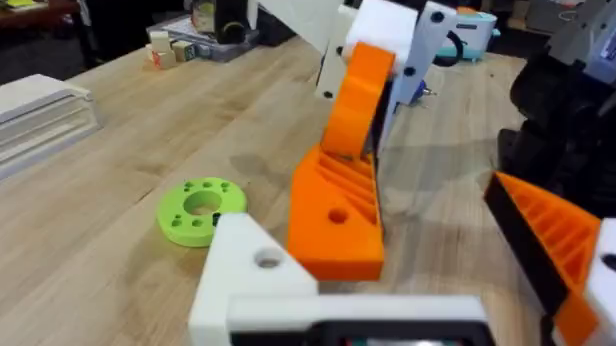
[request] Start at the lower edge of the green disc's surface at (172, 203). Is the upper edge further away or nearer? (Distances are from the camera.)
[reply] Further away.
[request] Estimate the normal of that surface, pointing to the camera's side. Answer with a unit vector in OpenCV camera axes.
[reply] (0.07, -0.76, -0.64)
